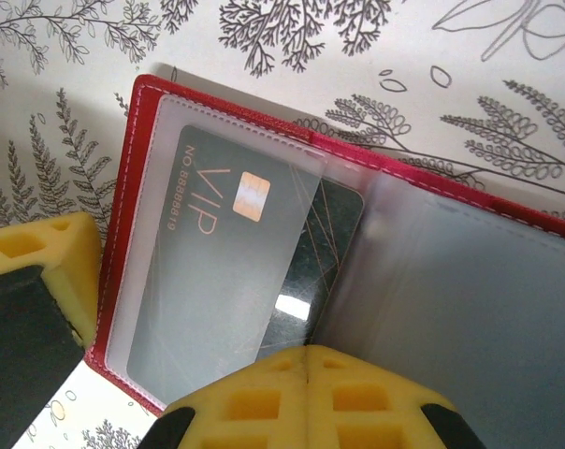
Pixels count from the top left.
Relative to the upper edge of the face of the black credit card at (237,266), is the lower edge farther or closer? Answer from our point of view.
Farther.

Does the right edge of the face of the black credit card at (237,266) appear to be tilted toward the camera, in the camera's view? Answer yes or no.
Yes.

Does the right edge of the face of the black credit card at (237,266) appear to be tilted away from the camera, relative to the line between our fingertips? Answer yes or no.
No.

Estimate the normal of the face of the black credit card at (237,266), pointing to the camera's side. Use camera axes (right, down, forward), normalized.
(-0.43, 0.12, -0.89)

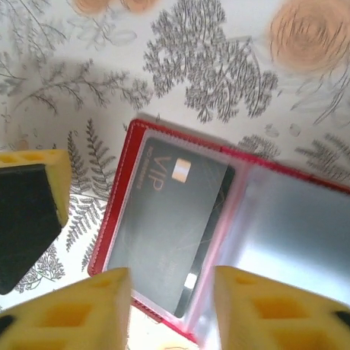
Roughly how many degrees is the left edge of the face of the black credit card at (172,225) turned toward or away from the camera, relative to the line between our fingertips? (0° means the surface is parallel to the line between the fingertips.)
29° away.

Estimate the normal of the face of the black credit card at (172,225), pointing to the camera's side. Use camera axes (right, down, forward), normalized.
(-0.47, -0.01, -0.88)

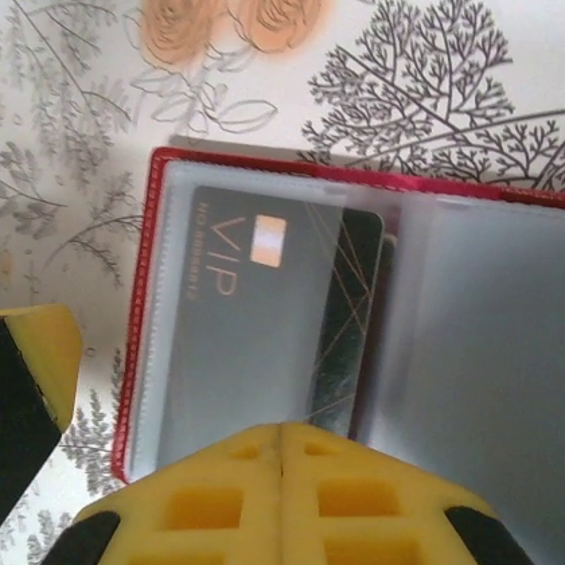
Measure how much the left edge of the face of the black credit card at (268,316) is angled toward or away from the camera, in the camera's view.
38° away.

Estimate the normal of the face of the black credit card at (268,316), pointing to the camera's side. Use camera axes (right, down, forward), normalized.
(-0.60, 0.03, -0.80)

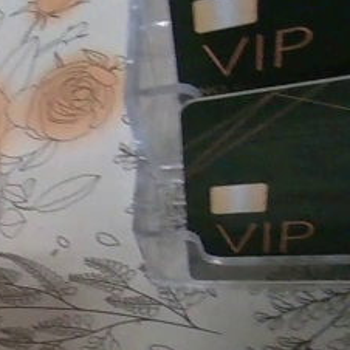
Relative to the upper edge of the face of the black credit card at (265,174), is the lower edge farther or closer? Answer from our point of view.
Farther.

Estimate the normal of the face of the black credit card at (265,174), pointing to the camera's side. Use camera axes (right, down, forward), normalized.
(-0.08, 0.62, -0.78)

